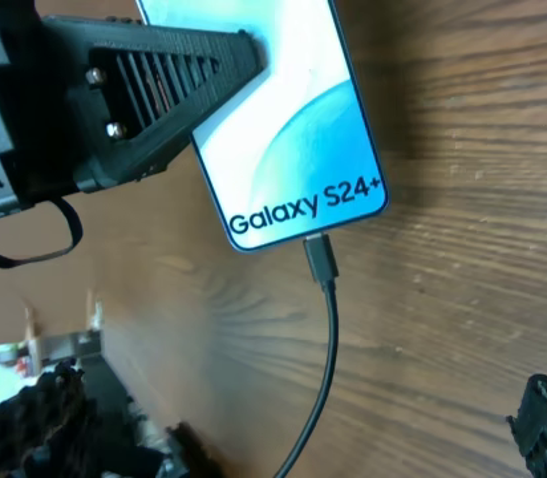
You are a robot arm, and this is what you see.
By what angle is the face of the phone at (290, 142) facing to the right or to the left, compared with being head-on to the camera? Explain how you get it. Normal (right, down, forward): x=-0.22, y=0.28, z=-0.93
Result: Left by 11 deg
